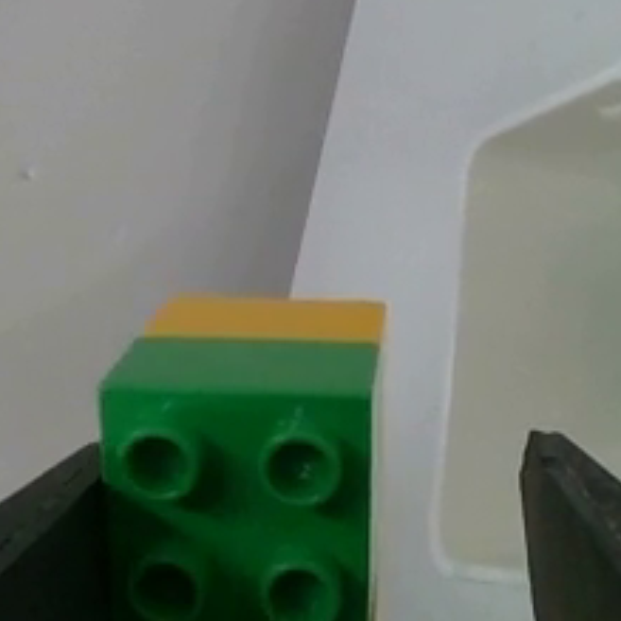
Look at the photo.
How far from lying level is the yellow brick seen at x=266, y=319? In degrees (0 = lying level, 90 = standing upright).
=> 58 deg
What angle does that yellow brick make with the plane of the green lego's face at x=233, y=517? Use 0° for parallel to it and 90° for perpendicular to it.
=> 1 deg
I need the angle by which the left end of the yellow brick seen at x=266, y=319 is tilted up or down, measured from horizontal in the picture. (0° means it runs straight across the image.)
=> Up by 2 deg
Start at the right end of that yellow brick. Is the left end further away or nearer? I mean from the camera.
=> Further away
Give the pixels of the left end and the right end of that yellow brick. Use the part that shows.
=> x=146, y=315 and x=384, y=323
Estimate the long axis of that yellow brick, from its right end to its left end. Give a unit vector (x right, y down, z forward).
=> x=-0.99, y=-0.03, z=0.12
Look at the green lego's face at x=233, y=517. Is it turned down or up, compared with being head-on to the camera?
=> Down
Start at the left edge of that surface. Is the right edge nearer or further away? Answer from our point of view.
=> Nearer
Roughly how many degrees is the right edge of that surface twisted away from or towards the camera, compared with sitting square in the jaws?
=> Towards by 3 deg
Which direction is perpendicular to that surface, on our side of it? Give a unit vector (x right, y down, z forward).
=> x=-0.10, y=0.27, z=-0.96
